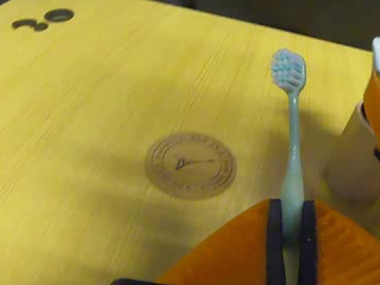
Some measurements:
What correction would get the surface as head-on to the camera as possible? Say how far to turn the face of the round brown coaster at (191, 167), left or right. turn it left by 4 deg
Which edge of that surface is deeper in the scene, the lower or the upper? upper
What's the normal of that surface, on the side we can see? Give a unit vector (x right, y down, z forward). [0.06, -0.67, -0.74]
